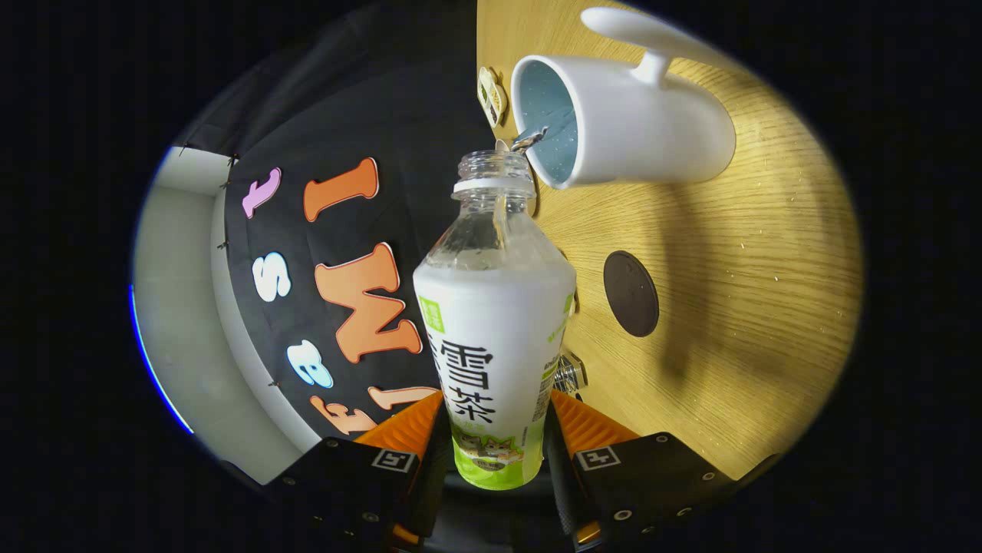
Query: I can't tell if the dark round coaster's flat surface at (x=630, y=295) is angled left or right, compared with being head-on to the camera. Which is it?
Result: Left
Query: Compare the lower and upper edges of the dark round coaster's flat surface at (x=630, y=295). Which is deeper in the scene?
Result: Lower
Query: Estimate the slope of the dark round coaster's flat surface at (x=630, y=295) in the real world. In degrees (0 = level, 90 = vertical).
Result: 2°
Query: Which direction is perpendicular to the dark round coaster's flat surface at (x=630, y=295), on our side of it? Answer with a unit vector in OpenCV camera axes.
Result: [-0.95, 0.29, -0.14]
